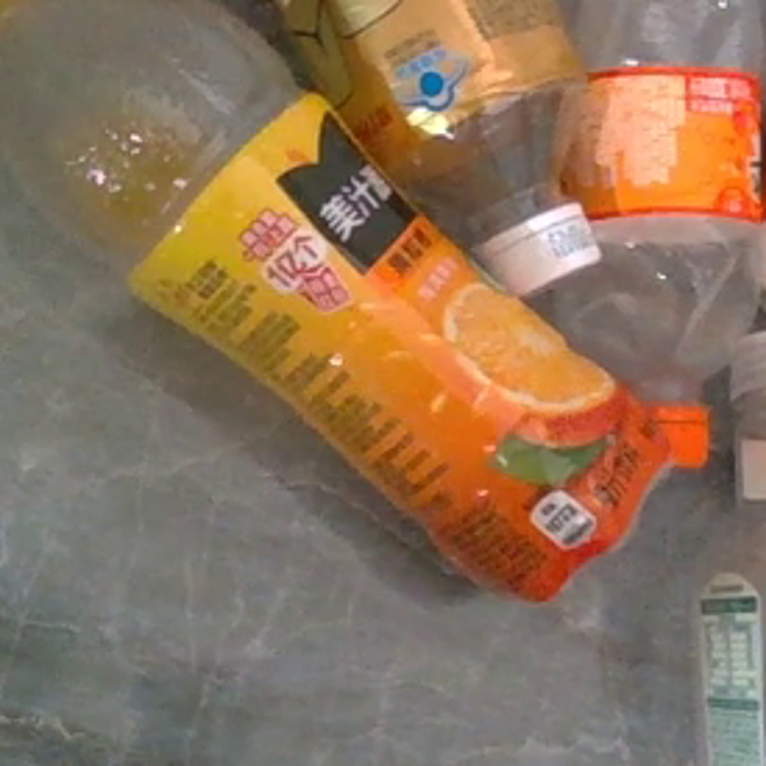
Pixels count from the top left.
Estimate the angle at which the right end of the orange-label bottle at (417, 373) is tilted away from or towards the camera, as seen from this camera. 5° away
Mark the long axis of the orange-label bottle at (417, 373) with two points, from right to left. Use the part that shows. (610, 549) and (209, 183)
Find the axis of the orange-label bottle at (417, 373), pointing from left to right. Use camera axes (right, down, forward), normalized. [0.74, 0.68, 0.06]
